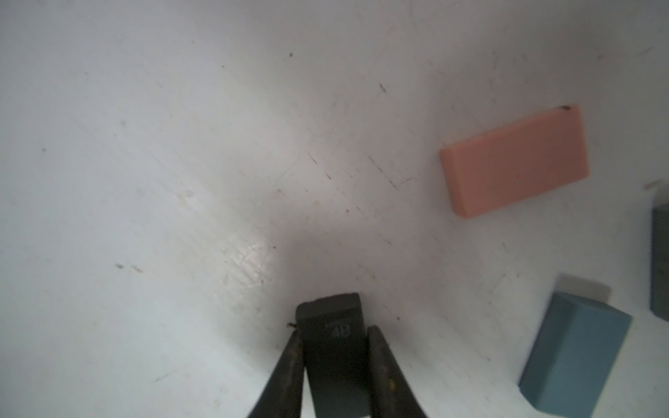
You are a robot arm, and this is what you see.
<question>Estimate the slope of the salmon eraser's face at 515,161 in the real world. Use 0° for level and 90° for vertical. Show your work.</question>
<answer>Normal (right, down, forward): x=-0.01, y=0.18, z=-0.98
Up: x=0.01, y=0.18, z=-0.98
Result: 1 degree</answer>
